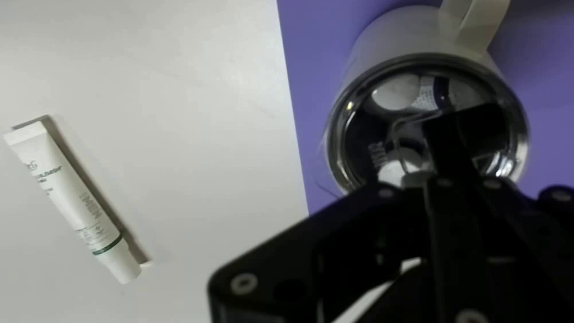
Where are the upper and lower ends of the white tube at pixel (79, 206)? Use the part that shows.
(19, 128) and (134, 278)
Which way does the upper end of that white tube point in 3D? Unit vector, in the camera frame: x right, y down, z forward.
(-0.42, -0.82, -0.37)
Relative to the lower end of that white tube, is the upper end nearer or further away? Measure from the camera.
Nearer.
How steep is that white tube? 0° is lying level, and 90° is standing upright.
2°.
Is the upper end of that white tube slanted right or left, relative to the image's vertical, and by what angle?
38° left.
